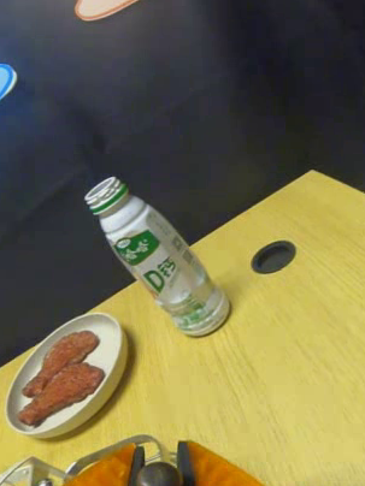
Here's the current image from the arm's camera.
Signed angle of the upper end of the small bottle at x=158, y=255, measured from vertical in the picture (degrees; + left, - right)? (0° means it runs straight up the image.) 39
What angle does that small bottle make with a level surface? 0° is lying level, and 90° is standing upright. 81°
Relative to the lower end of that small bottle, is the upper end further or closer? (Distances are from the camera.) closer
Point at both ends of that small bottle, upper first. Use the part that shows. x=99, y=183 and x=216, y=328
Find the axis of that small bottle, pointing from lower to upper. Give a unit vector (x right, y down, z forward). [-0.53, -0.80, -0.28]
